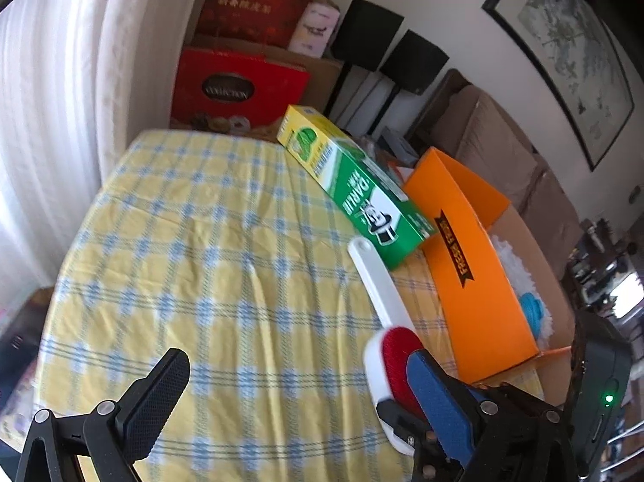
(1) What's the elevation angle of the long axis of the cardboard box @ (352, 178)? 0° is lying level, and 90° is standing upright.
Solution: 2°
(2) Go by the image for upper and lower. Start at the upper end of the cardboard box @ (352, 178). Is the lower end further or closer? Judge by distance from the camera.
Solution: closer
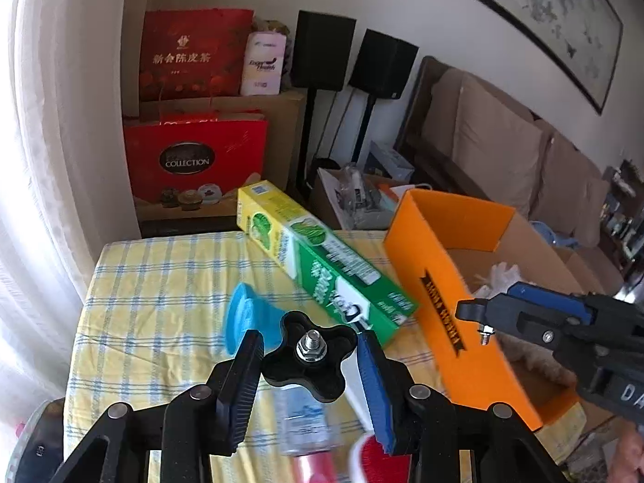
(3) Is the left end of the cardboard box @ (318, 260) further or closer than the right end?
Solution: further
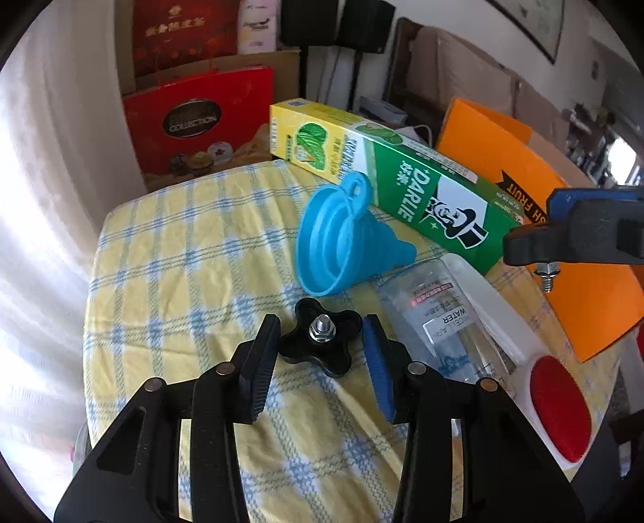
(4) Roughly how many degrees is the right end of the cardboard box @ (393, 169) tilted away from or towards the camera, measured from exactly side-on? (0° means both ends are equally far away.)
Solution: 18° towards the camera
